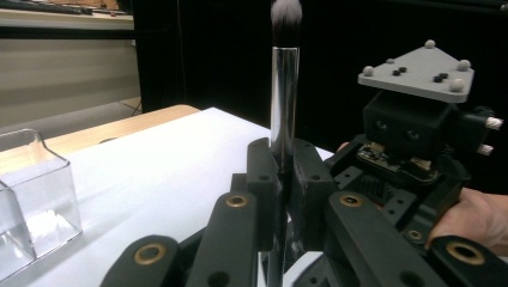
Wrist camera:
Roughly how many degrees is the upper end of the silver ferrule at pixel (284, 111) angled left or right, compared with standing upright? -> 12 degrees left
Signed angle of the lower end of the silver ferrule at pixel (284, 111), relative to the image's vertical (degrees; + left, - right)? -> 3
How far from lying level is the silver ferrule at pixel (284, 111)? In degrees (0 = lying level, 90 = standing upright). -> 76 degrees
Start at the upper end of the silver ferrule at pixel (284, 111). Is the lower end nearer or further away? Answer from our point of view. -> Further away
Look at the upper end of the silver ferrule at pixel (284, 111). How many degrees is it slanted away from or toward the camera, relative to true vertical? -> 9 degrees away
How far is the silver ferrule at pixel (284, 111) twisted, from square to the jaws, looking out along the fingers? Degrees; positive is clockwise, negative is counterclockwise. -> 1
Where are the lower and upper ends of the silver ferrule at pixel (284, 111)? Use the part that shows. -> (280, 172) and (287, 47)
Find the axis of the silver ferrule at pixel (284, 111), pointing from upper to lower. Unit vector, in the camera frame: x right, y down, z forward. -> x=-0.02, y=0.95, z=0.32
